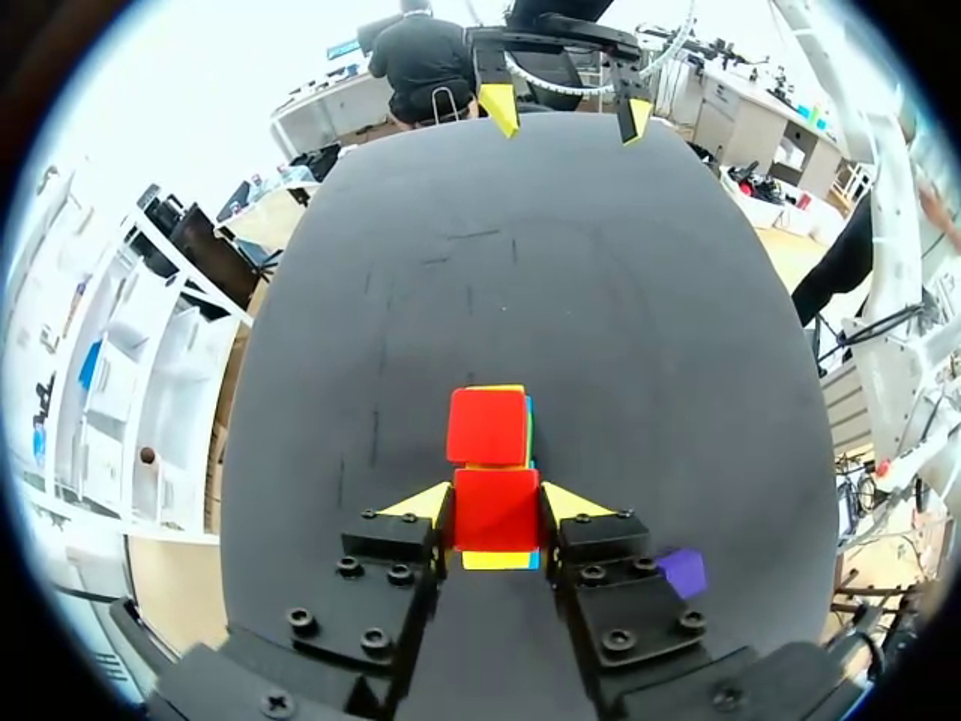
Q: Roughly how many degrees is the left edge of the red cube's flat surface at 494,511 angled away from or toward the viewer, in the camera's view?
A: 4 deg away from the viewer
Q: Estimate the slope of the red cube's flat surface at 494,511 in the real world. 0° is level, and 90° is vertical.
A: 8 deg
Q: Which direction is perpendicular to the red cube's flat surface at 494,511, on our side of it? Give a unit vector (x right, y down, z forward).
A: (-0.11, -0.30, -0.95)
